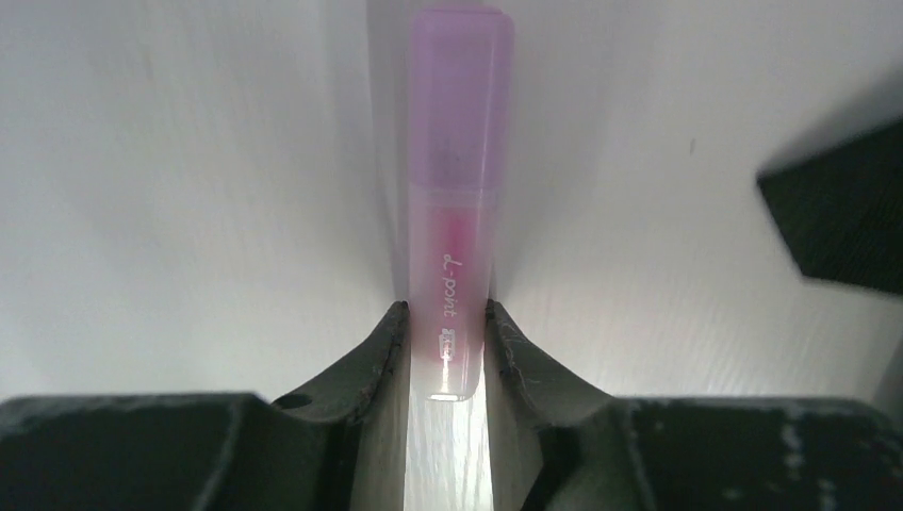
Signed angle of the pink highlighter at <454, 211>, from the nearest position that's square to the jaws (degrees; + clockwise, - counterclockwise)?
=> 2
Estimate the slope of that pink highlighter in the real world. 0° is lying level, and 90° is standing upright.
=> 2 degrees
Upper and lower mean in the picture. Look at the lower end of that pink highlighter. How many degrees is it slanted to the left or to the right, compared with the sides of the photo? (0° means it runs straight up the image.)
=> 2 degrees to the left
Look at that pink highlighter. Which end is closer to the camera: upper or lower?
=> the upper end
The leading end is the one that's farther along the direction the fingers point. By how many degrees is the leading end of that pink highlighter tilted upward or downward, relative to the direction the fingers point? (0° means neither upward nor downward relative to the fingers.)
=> 66 degrees upward
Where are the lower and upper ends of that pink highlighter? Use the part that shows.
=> <448, 400> and <459, 6>
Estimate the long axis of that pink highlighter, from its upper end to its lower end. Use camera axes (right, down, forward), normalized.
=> x=-0.02, y=0.89, z=0.45
